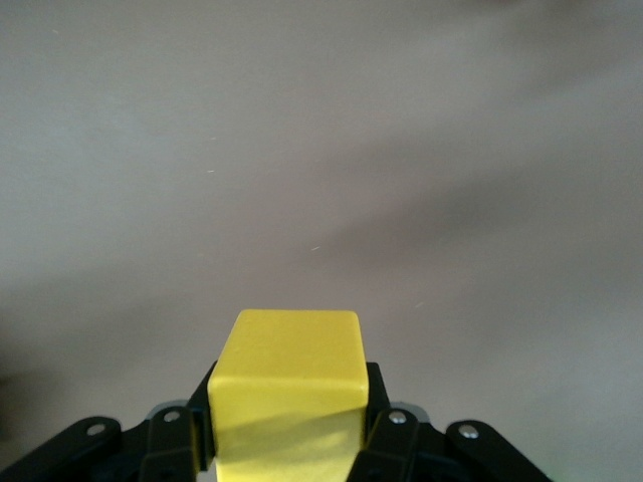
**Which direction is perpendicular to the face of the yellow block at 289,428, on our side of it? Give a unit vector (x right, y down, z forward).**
x=-0.03, y=0.25, z=-0.97

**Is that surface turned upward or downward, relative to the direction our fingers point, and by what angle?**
8° down

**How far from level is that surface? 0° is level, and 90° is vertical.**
7°

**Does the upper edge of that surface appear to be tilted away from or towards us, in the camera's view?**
towards

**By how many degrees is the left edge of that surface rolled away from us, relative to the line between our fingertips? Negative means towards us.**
2

